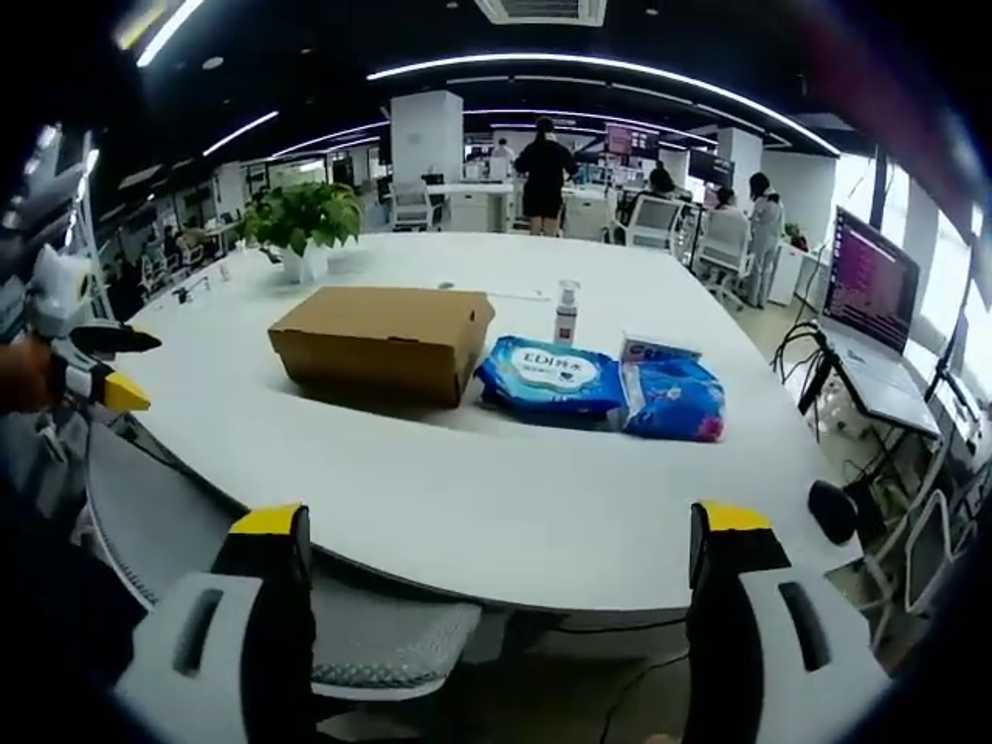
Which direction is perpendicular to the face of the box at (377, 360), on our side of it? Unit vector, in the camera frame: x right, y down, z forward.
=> [-0.19, 0.54, -0.82]
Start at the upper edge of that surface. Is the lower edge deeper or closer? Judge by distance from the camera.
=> Deeper.
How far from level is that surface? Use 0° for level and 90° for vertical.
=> 87 degrees.
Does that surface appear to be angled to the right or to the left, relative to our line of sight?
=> To the left.
